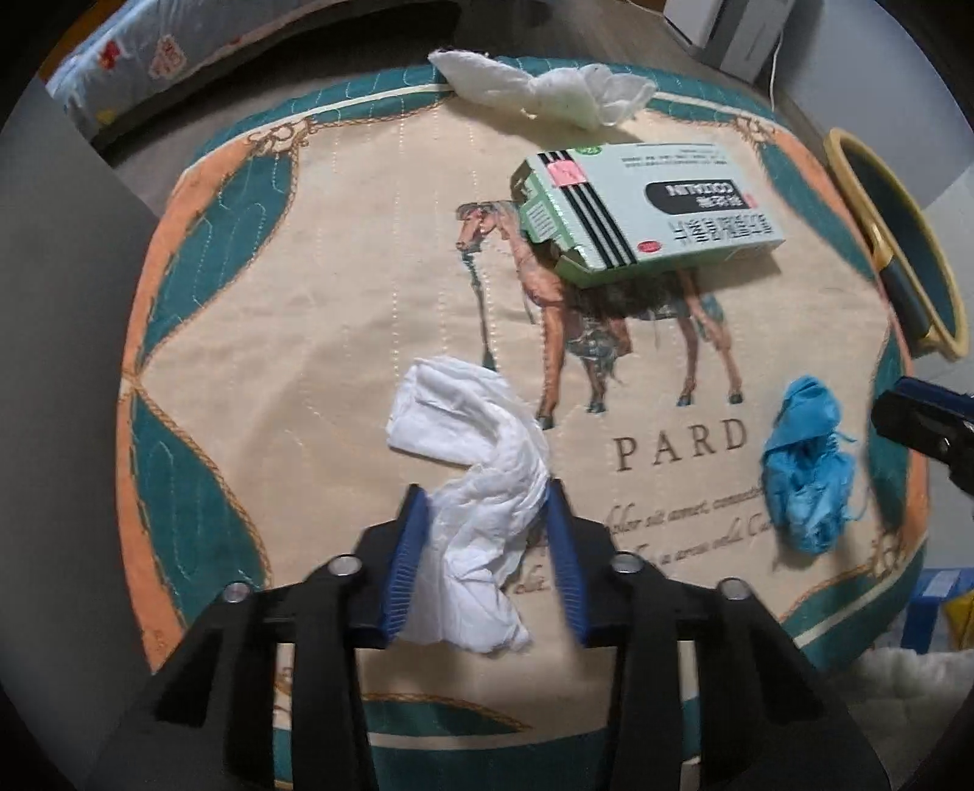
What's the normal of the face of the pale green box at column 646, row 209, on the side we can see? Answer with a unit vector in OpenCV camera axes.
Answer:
x=-0.01, y=-0.21, z=-0.98
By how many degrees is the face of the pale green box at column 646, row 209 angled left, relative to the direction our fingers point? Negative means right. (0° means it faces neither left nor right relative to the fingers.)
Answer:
1
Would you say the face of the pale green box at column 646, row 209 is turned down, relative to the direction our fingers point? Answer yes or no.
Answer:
no
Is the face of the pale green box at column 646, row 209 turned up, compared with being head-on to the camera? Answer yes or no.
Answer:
yes
